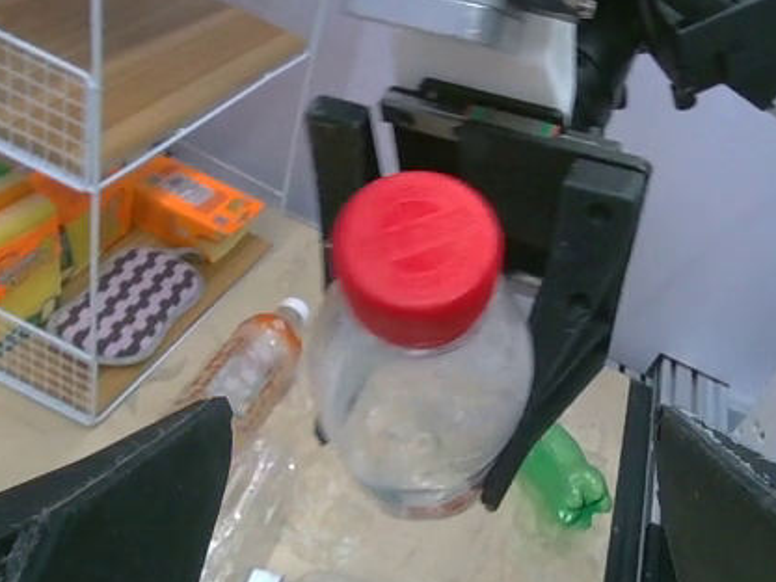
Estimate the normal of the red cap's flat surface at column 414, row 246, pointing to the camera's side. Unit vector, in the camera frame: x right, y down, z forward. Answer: (-0.06, -0.52, -0.86)
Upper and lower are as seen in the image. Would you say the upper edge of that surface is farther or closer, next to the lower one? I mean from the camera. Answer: farther
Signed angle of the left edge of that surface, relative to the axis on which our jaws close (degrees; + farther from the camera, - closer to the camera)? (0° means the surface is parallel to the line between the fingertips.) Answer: -2
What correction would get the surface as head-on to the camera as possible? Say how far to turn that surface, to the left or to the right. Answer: turn it right by 2 degrees
